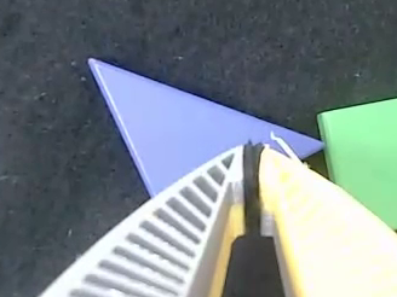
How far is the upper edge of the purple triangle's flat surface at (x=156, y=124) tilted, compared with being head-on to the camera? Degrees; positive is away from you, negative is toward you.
6
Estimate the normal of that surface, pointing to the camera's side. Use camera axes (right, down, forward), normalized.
x=-0.05, y=-0.06, z=-1.00
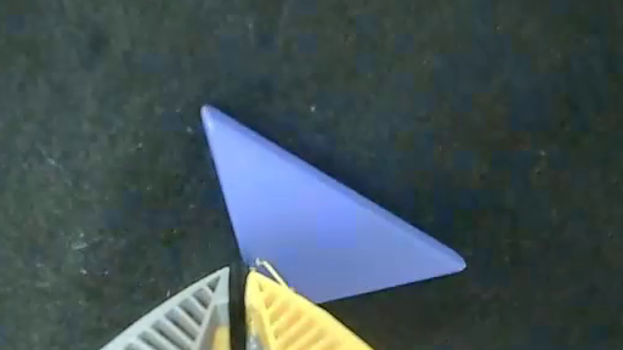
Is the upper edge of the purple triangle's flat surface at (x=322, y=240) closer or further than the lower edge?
Closer
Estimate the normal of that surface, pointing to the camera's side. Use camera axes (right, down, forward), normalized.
x=-0.02, y=0.38, z=-0.92
